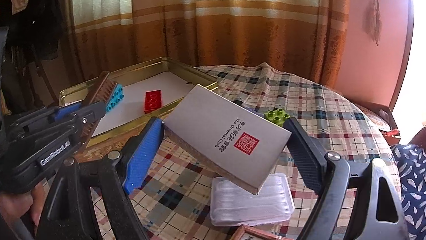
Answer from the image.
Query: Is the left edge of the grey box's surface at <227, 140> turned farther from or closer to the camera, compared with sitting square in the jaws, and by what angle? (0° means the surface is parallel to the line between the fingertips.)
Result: farther from the camera by 7 deg
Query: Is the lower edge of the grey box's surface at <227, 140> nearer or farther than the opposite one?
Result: nearer
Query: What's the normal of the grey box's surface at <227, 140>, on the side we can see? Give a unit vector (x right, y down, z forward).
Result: x=-0.16, y=-0.46, z=-0.87
